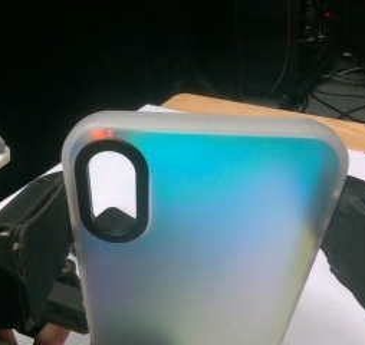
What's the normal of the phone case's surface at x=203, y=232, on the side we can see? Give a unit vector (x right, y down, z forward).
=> (0.03, 0.46, -0.89)
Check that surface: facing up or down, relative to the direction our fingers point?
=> Down.
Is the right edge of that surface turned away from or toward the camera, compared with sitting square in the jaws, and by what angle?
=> Toward the camera by 2°.
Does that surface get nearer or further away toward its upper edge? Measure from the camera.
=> Nearer.
